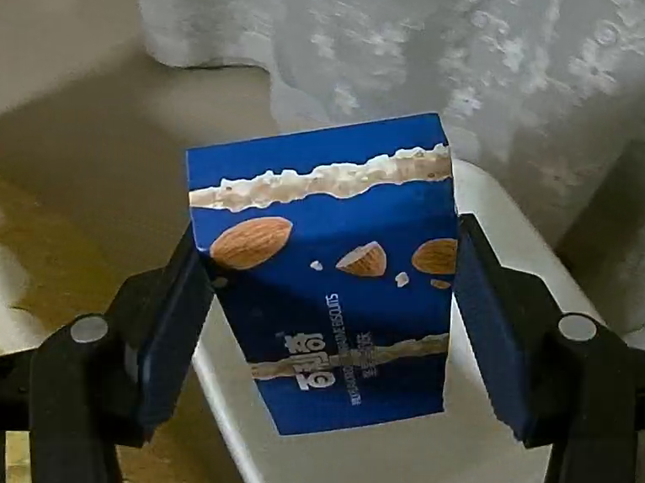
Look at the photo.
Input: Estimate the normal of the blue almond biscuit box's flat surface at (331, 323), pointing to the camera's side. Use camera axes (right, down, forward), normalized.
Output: x=0.08, y=0.69, z=-0.72
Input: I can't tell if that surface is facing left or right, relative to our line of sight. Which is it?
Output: right
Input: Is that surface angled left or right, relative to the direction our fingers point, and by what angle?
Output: 5° right
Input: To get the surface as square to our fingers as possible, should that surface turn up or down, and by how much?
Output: turn it 13° up
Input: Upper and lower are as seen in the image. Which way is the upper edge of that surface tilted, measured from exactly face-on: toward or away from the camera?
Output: toward the camera
